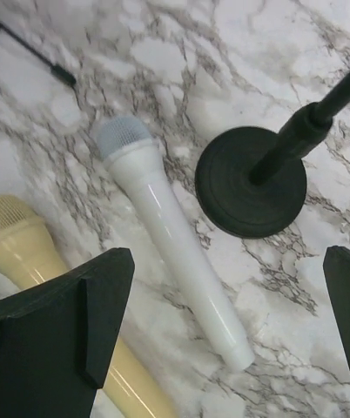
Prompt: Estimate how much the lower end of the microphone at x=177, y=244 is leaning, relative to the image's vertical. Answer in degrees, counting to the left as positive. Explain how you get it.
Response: Ends: lower x=243, y=369; upper x=112, y=118
Result: -28

